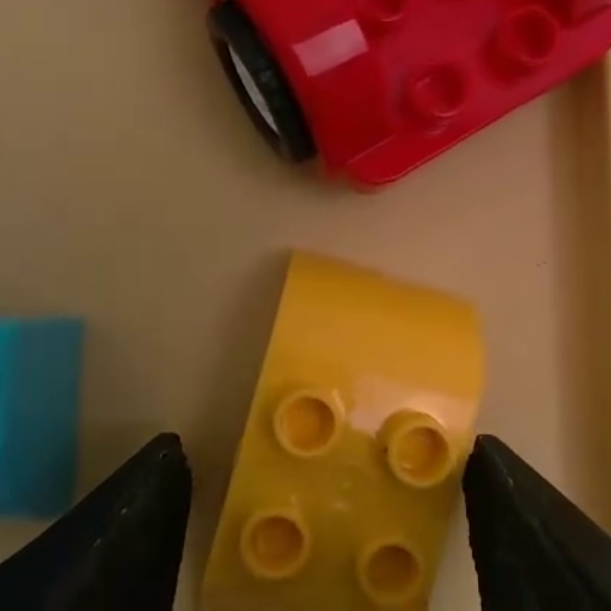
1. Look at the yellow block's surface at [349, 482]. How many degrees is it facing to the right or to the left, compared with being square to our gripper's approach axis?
Right by 5 deg
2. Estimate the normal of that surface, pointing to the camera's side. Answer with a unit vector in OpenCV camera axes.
(0.04, -0.02, -1.00)
